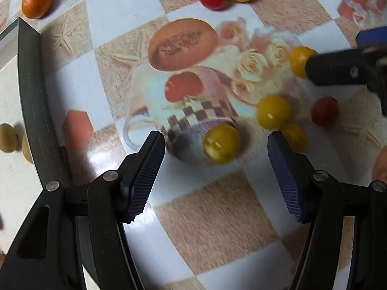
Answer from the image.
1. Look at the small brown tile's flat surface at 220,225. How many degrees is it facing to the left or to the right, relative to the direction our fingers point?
0°
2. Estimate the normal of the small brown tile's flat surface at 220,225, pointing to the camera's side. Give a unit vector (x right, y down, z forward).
(-0.09, -0.01, -1.00)
